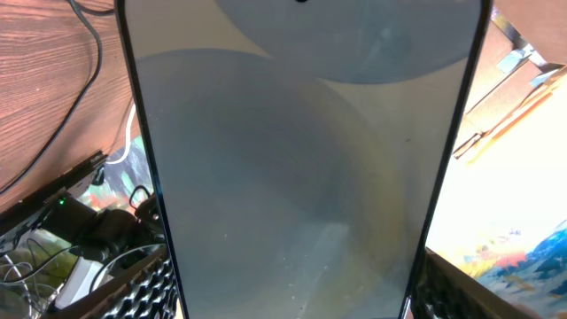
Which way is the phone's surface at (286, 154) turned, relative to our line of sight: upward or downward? down
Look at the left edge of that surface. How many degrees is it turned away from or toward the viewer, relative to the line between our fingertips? 2° away
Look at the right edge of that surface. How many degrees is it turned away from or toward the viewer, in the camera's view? 2° toward
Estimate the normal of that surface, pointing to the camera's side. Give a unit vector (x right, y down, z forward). x=-0.04, y=0.39, z=-0.92
